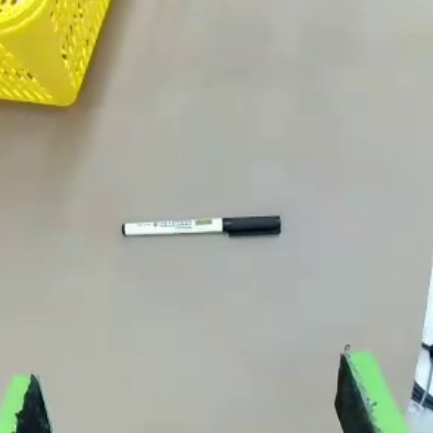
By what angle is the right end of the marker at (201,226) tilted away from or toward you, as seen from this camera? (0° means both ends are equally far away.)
toward by 5°
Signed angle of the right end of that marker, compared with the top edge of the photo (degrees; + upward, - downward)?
1
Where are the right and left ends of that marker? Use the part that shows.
(280,224) and (122,228)
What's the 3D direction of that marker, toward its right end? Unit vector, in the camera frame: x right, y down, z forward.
x=1.00, y=-0.03, z=-0.06
